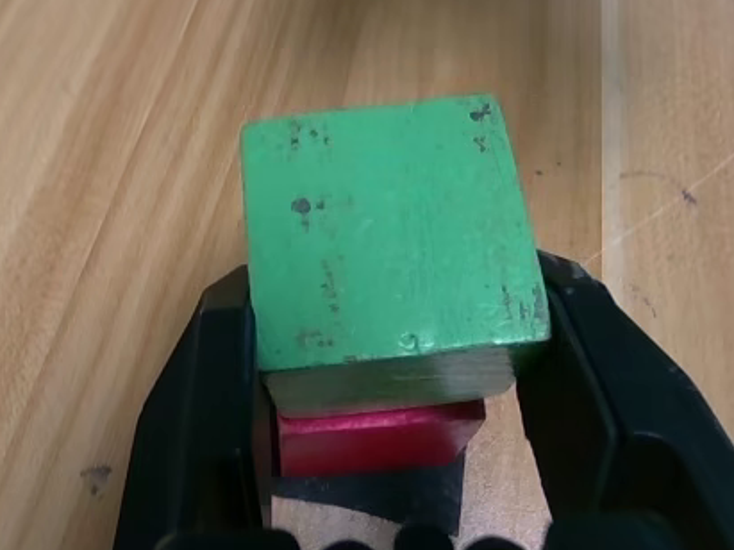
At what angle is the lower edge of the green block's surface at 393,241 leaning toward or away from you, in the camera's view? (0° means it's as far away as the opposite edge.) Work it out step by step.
Normal (right, down, forward): x=-0.01, y=-0.35, z=-0.94
Result: toward me by 23°
